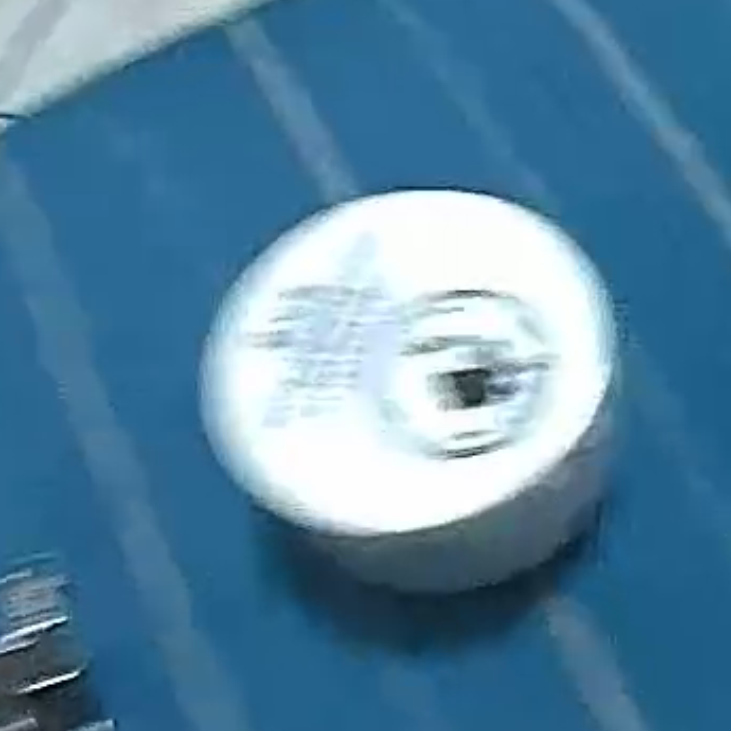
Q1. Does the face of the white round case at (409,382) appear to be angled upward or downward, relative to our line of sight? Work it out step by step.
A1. Normal (right, down, forward): x=-0.26, y=-0.41, z=-0.88
Result: Upward.

